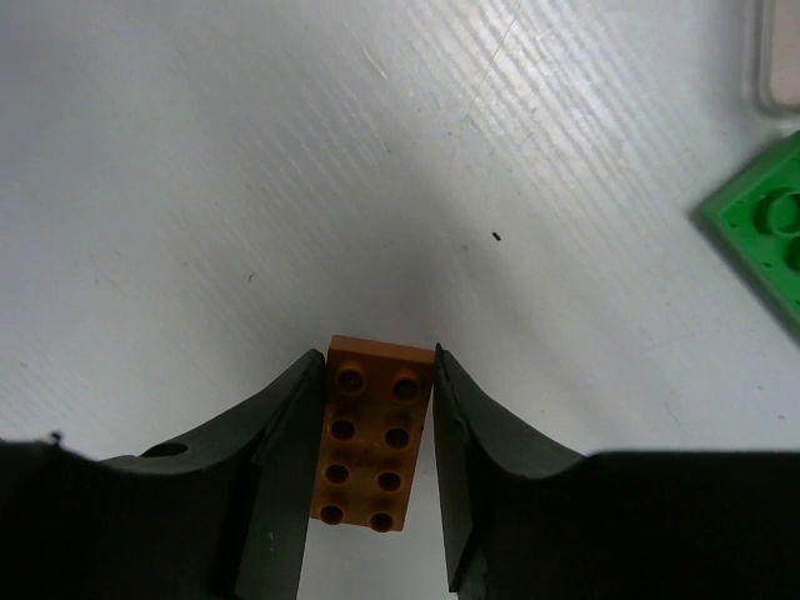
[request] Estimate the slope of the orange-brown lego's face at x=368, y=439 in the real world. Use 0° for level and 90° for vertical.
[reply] 5°
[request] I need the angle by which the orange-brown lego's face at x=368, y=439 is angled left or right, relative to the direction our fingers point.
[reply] left by 1°
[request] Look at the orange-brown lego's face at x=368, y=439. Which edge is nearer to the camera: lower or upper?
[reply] upper
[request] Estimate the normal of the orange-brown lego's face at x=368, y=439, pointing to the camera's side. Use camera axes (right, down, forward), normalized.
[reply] (-0.01, 0.31, -0.95)
